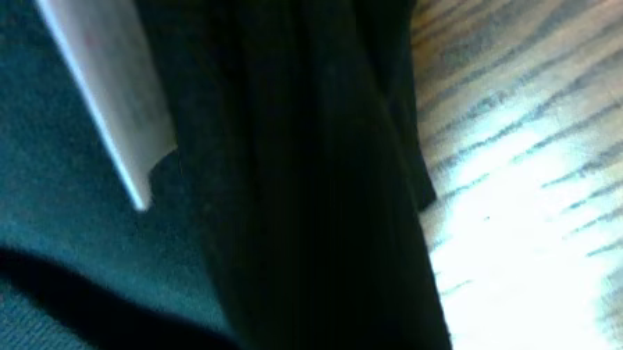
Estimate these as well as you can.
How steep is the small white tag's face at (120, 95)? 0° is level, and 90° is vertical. 11°
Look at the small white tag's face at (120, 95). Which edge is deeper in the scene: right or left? the left edge
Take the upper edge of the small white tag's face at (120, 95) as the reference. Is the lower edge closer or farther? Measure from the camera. farther
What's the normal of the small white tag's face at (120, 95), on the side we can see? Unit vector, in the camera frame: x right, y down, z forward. (-0.08, 0.45, -0.89)
